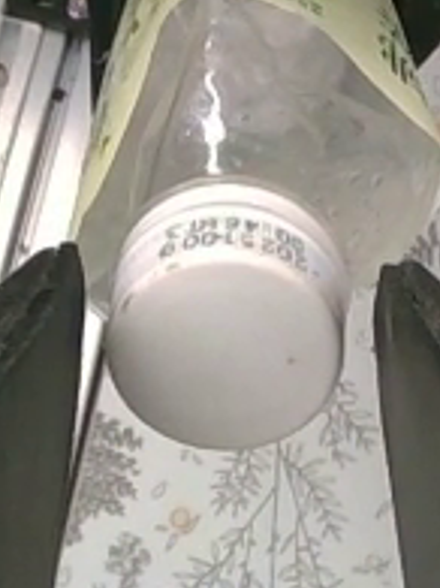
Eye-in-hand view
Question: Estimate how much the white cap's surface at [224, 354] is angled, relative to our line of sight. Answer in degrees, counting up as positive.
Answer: -36

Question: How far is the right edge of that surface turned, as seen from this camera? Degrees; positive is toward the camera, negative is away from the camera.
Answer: -2

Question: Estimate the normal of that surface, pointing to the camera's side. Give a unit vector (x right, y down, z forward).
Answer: (0.02, 0.54, -0.84)

